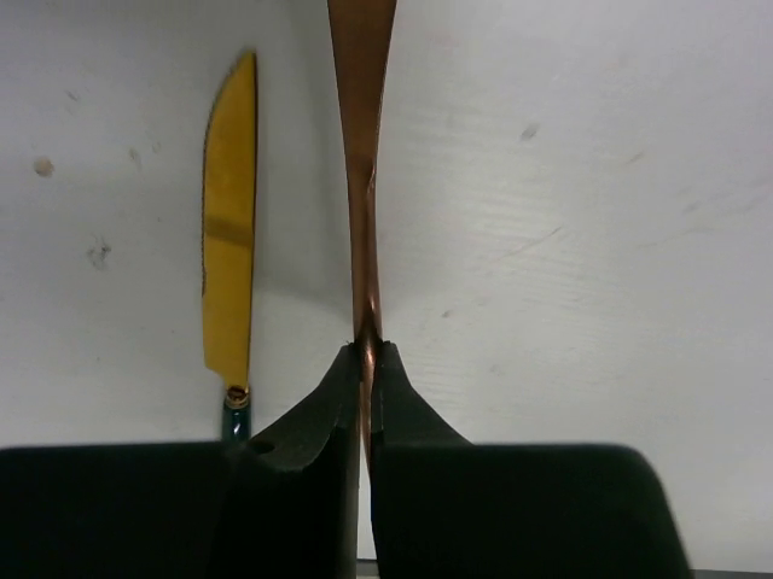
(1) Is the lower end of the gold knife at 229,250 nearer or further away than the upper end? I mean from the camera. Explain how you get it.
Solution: Ends: lower 229,440; upper 231,49
Axis, upper to lower (right, down, forward): [-0.19, 0.81, 0.55]
Result: further away
